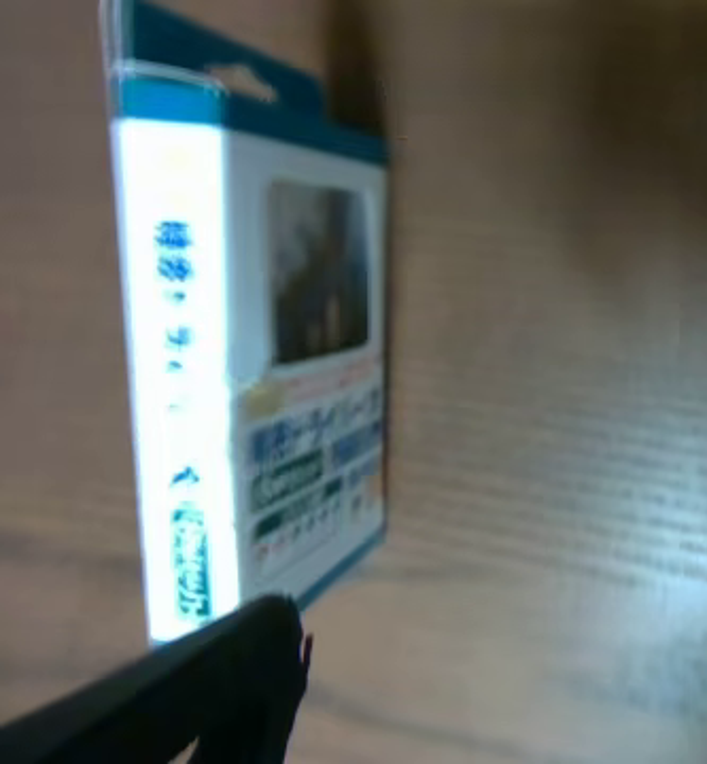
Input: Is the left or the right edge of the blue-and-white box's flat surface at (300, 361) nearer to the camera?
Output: The left edge
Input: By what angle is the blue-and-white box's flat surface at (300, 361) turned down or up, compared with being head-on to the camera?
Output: Down by 8 deg
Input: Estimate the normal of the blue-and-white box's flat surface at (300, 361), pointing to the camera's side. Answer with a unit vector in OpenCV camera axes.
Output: [0.88, 0.08, -0.48]
